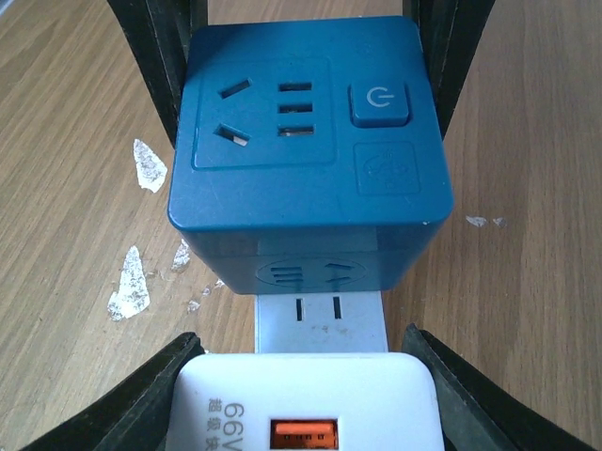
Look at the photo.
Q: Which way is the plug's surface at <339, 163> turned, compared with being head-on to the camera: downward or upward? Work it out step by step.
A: Normal (right, down, forward): x=-0.05, y=-0.37, z=-0.93
Result: up
